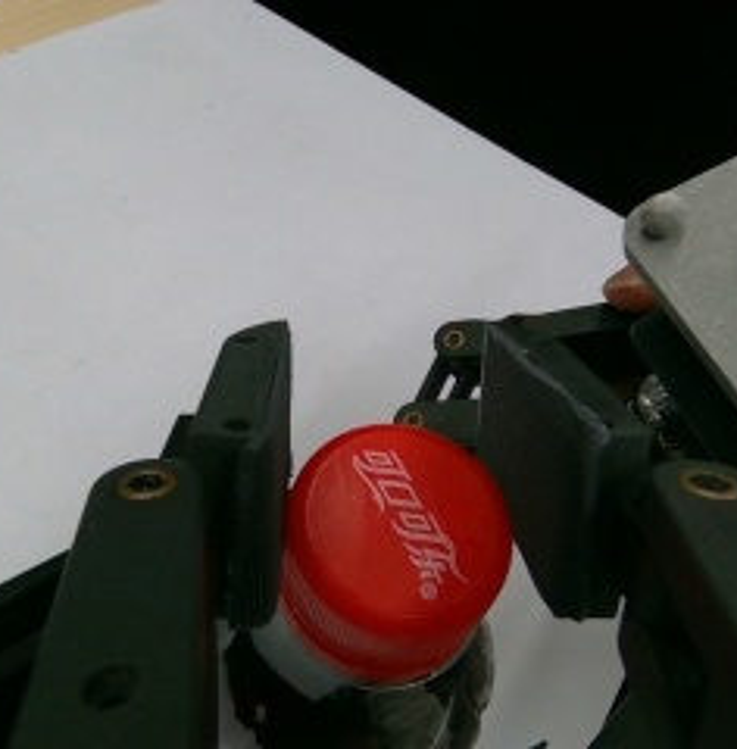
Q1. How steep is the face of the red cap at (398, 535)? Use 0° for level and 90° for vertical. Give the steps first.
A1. Normal (right, down, forward): (0.11, -0.55, -0.83)
Up: (0.24, -0.57, -0.78)
Result: 8 degrees

